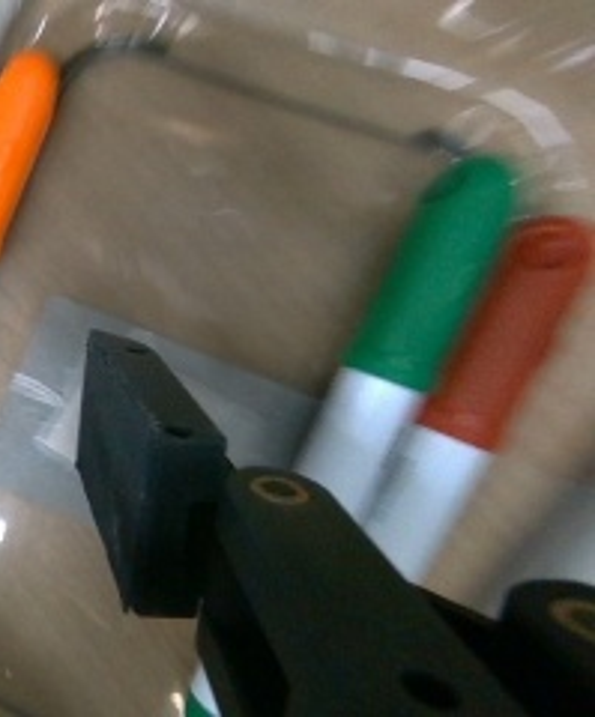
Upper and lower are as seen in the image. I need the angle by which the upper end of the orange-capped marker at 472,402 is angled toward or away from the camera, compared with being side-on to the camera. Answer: 3° away from the camera
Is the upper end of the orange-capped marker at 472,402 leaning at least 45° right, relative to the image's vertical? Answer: no
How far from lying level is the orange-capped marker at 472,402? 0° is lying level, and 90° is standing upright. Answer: 0°
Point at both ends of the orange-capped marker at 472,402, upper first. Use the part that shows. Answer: 574,219 and 384,564
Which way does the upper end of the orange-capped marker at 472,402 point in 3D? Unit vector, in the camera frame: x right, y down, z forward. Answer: [0.40, -0.92, 0.02]
